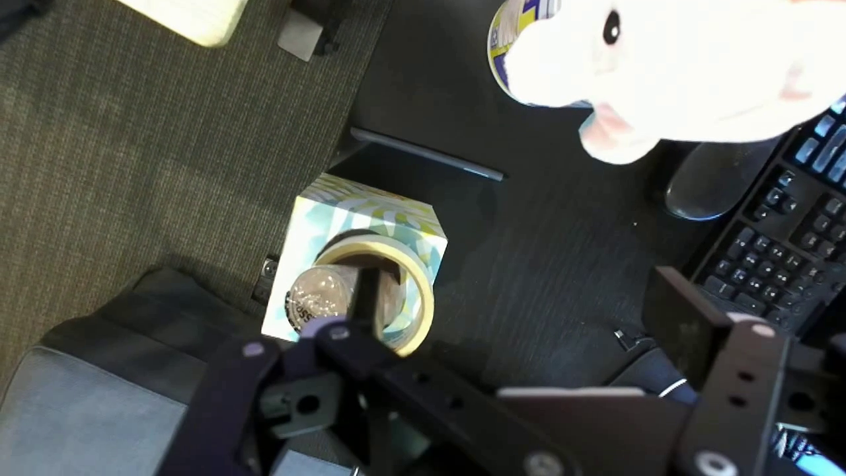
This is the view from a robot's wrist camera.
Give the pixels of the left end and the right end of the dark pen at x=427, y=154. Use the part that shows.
x=350, y=129 and x=503, y=177
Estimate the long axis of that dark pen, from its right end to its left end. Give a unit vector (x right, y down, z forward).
x=-0.95, y=-0.27, z=-0.15
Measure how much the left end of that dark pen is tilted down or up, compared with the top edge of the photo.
Up by 17 degrees
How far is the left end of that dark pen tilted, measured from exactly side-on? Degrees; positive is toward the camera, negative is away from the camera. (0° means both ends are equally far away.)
6
